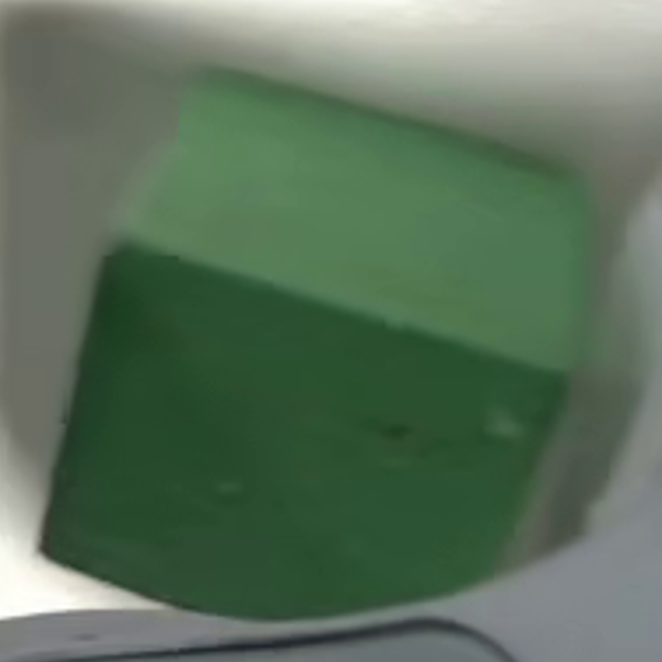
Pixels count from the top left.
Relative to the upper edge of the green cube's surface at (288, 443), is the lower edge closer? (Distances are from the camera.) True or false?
False
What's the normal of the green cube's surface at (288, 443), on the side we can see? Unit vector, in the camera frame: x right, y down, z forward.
[-0.05, 0.46, -0.89]
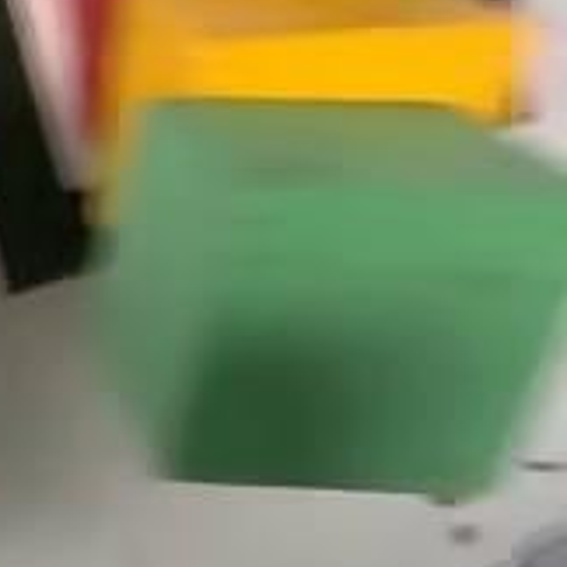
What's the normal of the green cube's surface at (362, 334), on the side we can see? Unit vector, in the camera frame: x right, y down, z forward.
[0.26, 0.39, -0.88]
